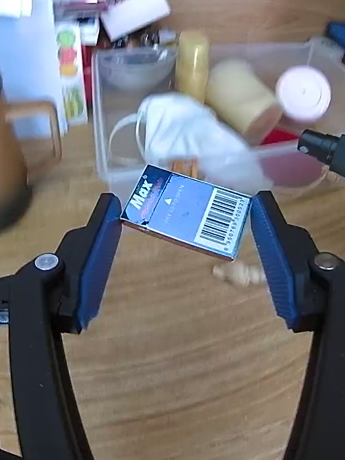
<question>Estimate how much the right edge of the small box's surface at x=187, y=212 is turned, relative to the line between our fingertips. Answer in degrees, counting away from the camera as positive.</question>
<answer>-2</answer>
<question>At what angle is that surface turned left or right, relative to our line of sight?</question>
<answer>1° left.</answer>
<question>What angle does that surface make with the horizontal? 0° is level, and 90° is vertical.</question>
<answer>16°.</answer>
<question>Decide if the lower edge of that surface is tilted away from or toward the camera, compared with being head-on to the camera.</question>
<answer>Toward.</answer>
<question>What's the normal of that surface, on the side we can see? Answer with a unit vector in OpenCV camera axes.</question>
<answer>x=-0.05, y=-0.31, z=-0.95</answer>
